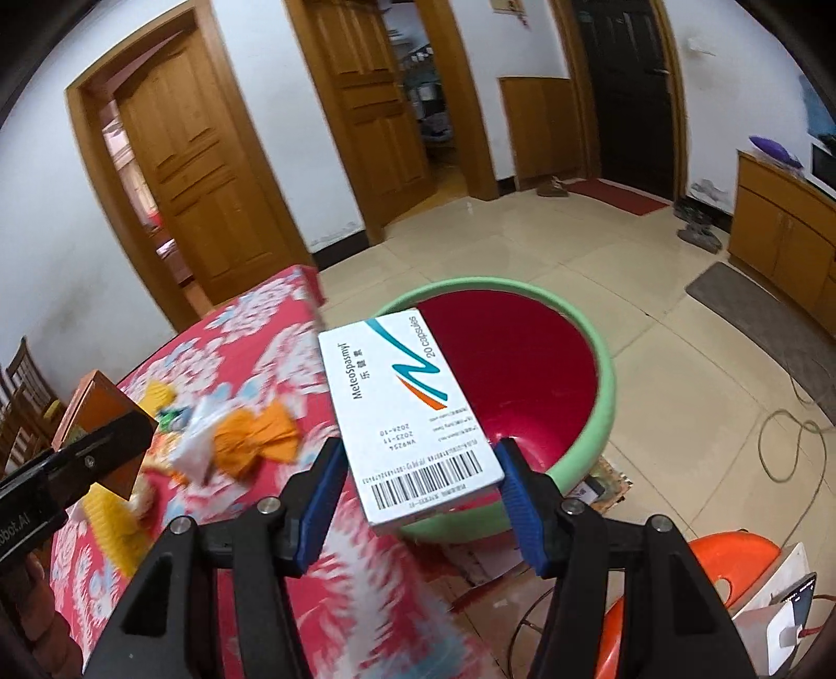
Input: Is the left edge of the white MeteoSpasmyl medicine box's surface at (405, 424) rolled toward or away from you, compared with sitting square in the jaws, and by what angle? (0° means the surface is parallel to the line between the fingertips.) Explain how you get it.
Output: Normal (right, down, forward): x=0.01, y=-0.67, z=-0.74
Line between the fingertips: x=1.00, y=0.00, z=0.00
Result: 1° toward.
